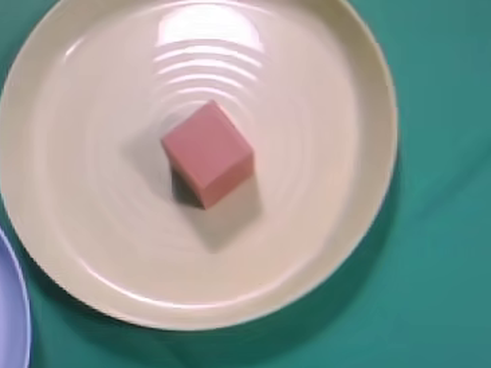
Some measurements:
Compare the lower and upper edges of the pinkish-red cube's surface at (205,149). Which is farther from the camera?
upper
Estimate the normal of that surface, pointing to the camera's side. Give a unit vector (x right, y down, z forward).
x=-0.01, y=-0.25, z=-0.97
